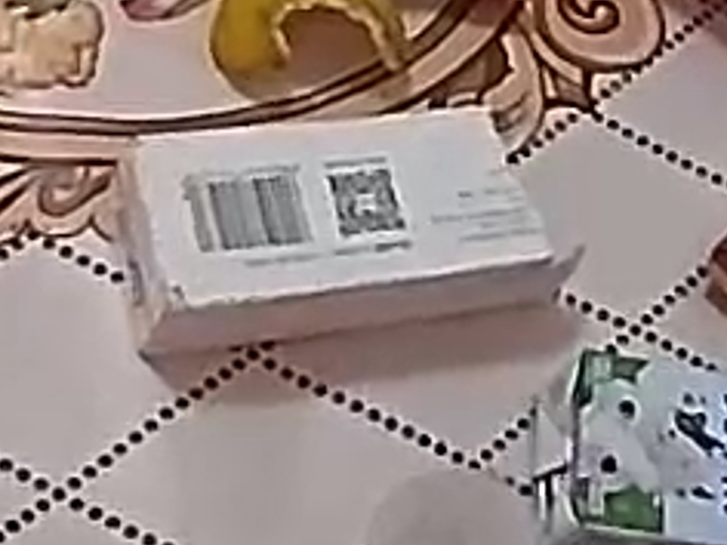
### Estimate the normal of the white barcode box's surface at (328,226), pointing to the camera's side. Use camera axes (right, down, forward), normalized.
x=0.30, y=-0.32, z=-0.90

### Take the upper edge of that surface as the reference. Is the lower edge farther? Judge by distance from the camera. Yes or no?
no

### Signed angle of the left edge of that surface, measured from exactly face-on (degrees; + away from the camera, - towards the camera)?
-18

